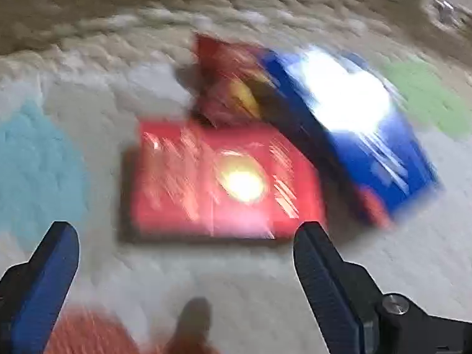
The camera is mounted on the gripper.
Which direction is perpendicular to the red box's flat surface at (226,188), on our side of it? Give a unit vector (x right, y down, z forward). (0.23, -0.38, -0.90)
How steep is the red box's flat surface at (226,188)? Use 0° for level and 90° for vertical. 3 degrees
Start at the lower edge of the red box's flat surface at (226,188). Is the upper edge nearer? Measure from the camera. no
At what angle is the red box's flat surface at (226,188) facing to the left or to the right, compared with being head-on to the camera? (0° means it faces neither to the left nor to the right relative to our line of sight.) 13 degrees right
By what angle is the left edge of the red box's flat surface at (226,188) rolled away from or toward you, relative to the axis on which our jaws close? 6 degrees toward
